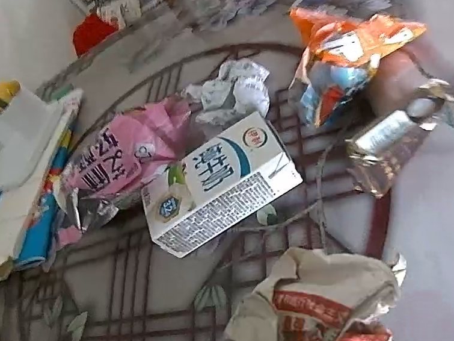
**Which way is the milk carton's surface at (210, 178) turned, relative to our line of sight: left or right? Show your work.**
Normal (right, down, forward): x=-0.48, y=-0.52, z=-0.70
Result: Left.

